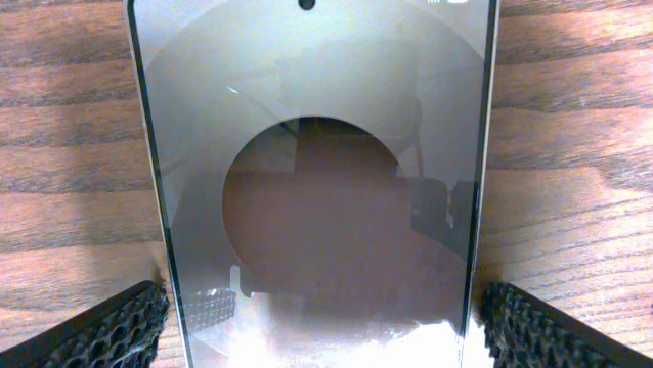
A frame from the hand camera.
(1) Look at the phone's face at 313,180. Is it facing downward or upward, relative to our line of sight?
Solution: down
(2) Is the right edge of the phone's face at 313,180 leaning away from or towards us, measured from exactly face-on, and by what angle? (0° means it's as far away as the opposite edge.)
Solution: 3 degrees towards
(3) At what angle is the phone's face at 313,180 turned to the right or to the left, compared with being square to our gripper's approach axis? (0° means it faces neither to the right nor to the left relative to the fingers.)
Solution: 0 degrees
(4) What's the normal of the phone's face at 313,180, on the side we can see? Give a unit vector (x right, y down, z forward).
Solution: (-0.01, 0.27, -0.96)
